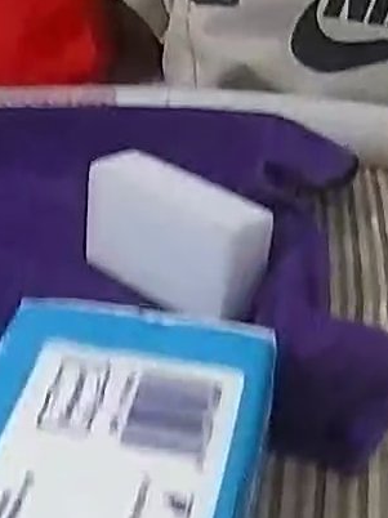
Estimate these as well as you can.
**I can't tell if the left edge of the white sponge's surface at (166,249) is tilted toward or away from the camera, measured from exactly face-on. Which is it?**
away

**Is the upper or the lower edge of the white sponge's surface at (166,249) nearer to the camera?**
upper

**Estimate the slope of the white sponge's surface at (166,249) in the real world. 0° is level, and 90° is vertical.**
79°

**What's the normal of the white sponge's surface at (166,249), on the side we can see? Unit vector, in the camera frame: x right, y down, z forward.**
[-0.63, 0.28, -0.73]

